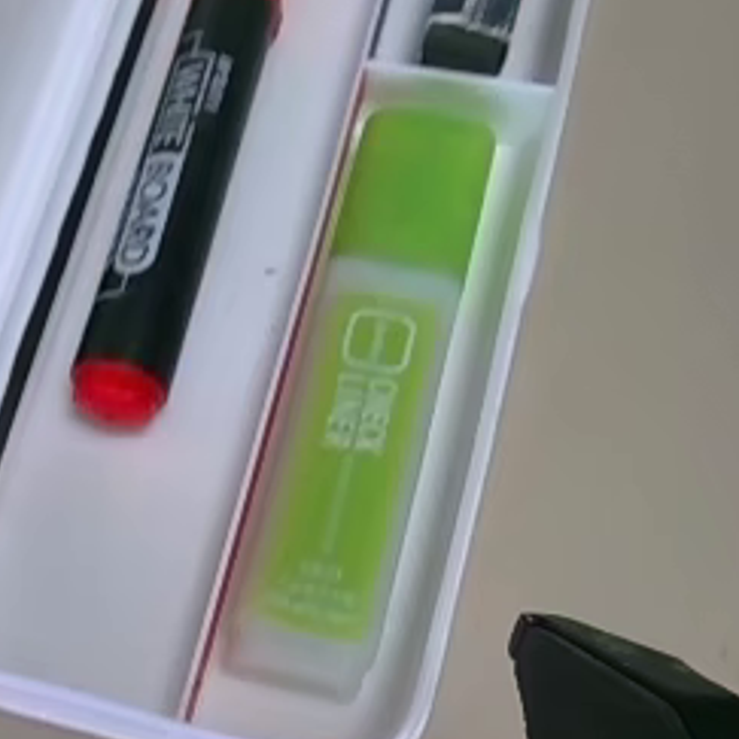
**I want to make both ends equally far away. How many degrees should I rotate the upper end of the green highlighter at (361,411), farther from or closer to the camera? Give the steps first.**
Ends: upper (443,113); lower (286,685)
Axis, lower to upper (right, down, forward): (0.22, -0.86, 0.46)
Result: turn it closer to the camera by 27 degrees

